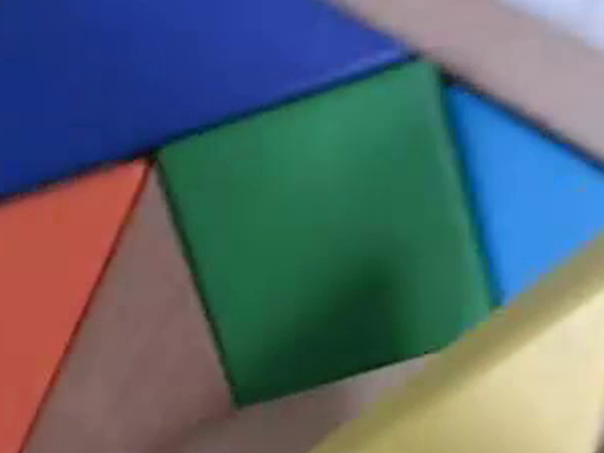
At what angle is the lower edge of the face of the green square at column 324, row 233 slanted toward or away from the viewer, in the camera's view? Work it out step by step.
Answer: Normal (right, down, forward): [0.00, 0.14, -0.99]
Result: 9 degrees away
